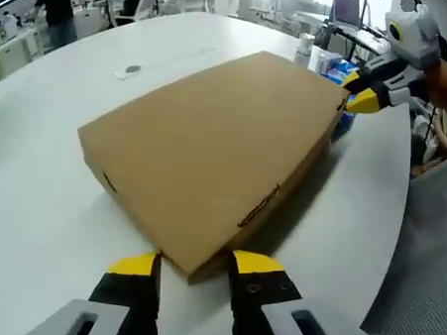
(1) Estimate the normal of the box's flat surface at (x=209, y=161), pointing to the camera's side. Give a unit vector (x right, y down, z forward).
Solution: (0.11, -0.62, -0.78)
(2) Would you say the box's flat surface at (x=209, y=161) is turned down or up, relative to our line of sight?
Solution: up
